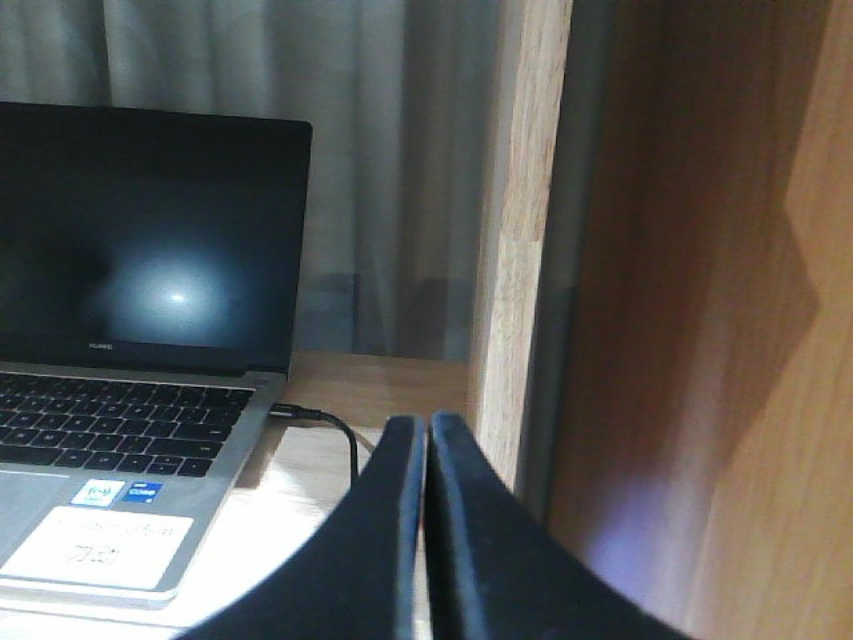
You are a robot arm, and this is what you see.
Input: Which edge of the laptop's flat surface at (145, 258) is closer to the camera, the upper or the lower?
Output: the lower edge
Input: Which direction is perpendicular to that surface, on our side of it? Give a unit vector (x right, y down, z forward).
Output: [0.03, -0.09, -1.00]
